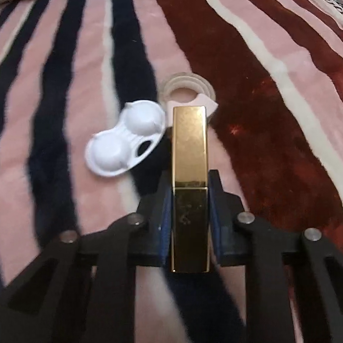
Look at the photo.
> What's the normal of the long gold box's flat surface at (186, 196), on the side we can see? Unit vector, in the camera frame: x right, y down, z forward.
[-0.02, -0.13, -0.99]
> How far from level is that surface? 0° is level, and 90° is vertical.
16°
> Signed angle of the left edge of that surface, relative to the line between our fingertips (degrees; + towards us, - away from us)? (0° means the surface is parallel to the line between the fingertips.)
3
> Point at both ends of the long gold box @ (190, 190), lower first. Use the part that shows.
(189, 273) and (190, 105)
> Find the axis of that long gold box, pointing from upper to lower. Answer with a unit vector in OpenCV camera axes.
[-0.03, 0.99, -0.13]
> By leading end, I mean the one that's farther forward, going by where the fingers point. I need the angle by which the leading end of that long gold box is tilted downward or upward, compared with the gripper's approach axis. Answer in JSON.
{"direction": "up", "degrees": 54}
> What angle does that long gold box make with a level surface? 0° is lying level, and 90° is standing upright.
15°
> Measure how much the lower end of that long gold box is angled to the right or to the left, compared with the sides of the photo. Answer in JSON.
{"direction": "none", "degrees": 0}
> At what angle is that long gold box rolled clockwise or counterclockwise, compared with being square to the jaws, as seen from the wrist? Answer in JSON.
{"direction": "CW", "degrees": 1}
